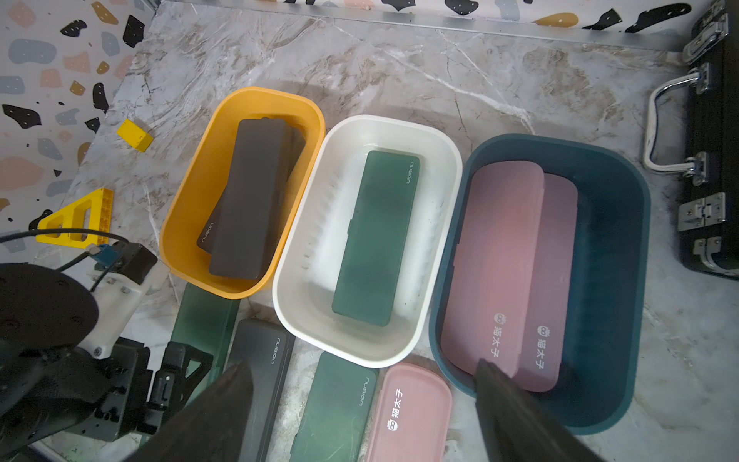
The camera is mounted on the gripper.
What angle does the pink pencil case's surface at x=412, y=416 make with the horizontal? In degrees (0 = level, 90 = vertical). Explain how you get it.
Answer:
Normal (right, down, forward): x=-0.11, y=-0.22, z=-0.97
Up: x=-0.16, y=-0.23, z=-0.96
Result: 3 deg.
